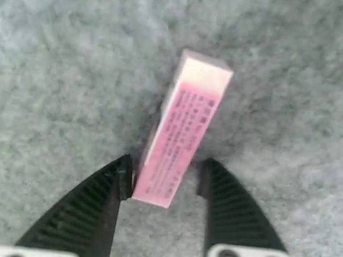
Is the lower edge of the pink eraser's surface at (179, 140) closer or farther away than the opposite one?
farther away
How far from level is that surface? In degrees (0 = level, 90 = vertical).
2°
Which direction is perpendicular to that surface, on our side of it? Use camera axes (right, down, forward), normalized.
[0.00, 0.50, -0.87]
